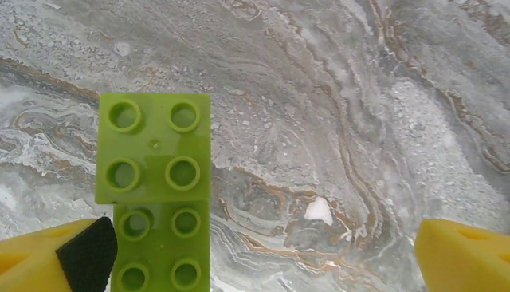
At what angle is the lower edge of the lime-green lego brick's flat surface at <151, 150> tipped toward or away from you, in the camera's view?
toward me by 2 degrees
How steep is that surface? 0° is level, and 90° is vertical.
2 degrees
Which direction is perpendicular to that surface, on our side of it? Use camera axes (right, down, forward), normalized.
[0.18, -0.05, -0.98]
